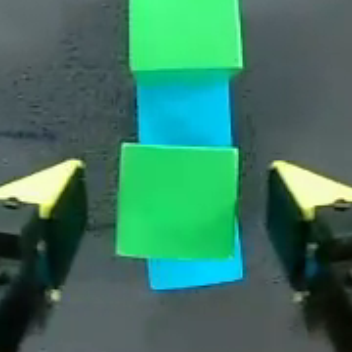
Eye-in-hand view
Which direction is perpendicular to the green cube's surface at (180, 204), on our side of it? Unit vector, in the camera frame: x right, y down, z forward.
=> (-0.01, 0.08, -1.00)
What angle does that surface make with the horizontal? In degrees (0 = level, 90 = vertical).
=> 1°
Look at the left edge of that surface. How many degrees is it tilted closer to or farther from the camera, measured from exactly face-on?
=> 0°
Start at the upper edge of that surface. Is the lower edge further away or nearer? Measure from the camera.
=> further away
